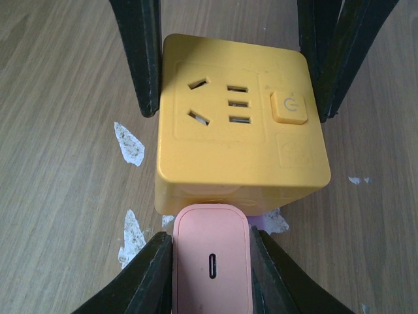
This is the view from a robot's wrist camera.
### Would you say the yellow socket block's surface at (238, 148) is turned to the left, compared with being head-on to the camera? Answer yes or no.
no

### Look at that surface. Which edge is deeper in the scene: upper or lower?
upper

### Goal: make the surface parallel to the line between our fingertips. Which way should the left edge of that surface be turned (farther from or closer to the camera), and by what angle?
turn it 11° farther from the camera

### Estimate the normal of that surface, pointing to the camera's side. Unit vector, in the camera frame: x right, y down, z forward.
x=0.18, y=-0.36, z=-0.91

